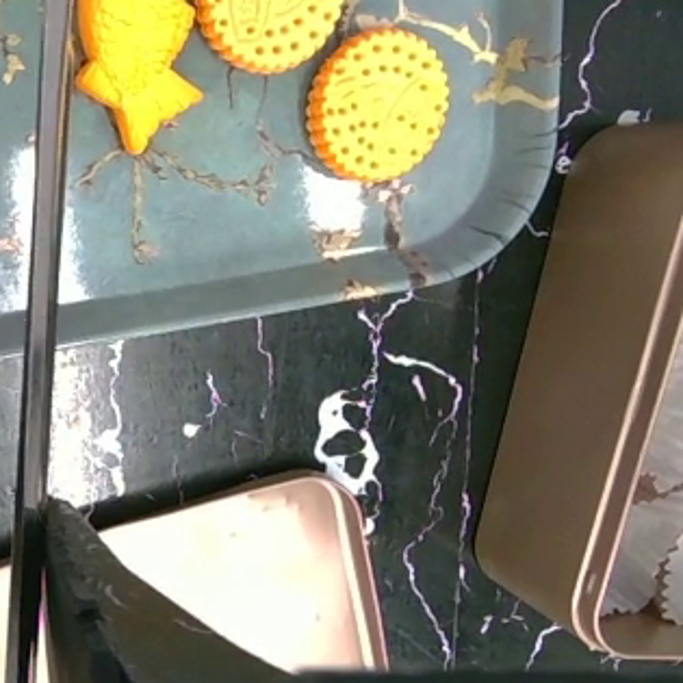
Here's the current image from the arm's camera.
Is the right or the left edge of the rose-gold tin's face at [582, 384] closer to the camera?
The right edge
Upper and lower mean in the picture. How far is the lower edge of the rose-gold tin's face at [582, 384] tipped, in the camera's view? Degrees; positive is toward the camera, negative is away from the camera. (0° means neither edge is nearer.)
6
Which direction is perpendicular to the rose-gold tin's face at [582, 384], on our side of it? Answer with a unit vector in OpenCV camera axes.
[-0.86, -0.08, -0.50]
